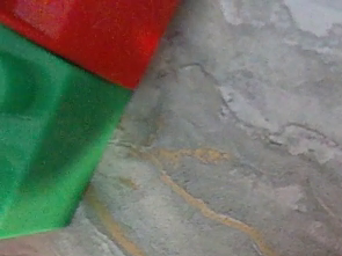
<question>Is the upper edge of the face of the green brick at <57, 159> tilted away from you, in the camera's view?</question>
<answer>Nope</answer>
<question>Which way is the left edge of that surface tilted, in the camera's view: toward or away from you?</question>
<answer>Toward me</answer>
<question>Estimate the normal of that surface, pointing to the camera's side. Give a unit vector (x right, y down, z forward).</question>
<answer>x=0.79, y=0.48, z=-0.38</answer>
